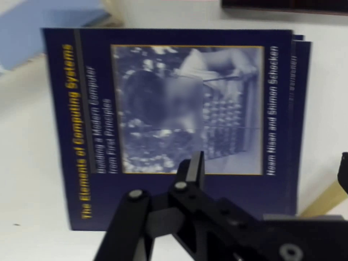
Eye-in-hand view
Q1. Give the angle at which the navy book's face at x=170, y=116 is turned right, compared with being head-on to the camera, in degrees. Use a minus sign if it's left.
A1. -12

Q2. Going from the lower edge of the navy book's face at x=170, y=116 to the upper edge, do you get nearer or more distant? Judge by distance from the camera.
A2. nearer

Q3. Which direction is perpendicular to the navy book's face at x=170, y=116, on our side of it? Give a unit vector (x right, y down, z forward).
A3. (-0.19, 0.20, -0.96)

